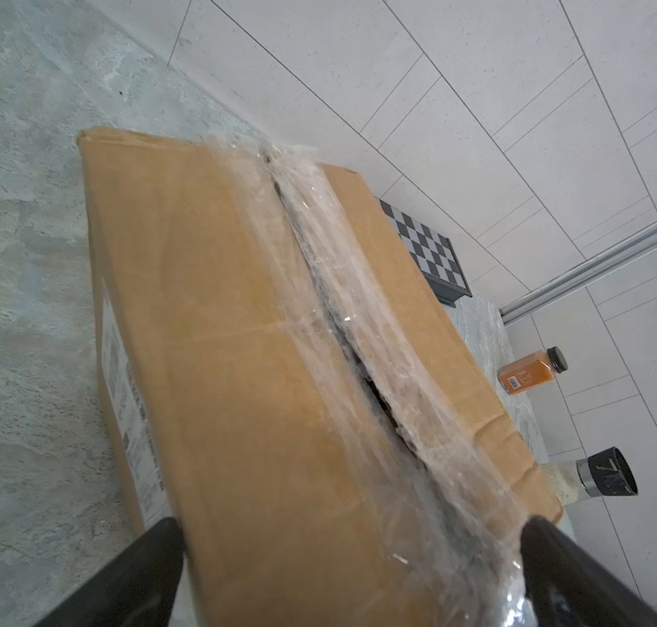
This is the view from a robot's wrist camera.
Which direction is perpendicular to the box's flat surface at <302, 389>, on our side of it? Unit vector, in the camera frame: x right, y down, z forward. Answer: [0.42, -0.50, -0.76]
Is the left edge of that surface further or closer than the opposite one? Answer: closer
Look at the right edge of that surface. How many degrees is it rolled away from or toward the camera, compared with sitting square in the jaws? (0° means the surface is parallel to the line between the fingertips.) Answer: away from the camera by 28°
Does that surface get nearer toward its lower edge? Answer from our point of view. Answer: yes
